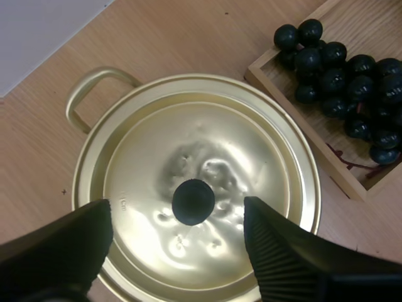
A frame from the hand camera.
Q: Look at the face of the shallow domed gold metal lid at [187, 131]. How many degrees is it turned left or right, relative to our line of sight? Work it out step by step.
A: Normal (right, down, forward): (-0.04, -0.01, -1.00)
Result: Left by 5 degrees.
